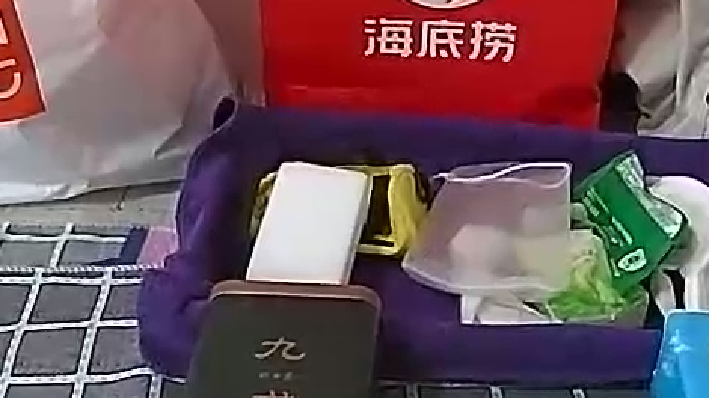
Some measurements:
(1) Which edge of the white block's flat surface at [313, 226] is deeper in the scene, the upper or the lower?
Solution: Upper
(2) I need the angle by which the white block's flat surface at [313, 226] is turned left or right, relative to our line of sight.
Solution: 8 degrees left
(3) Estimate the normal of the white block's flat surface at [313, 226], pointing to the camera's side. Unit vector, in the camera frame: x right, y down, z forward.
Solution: (-0.08, -0.57, -0.82)
